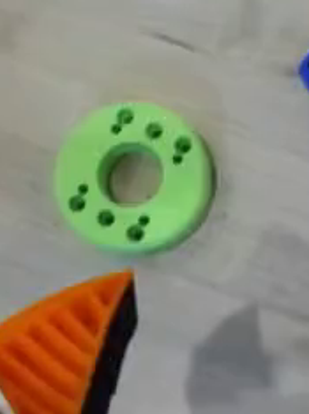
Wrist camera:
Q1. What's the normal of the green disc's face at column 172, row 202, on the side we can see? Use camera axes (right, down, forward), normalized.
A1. (-0.22, -0.21, -0.95)

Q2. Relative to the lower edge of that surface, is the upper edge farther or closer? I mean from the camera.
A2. Farther

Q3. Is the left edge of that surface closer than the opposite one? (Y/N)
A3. N

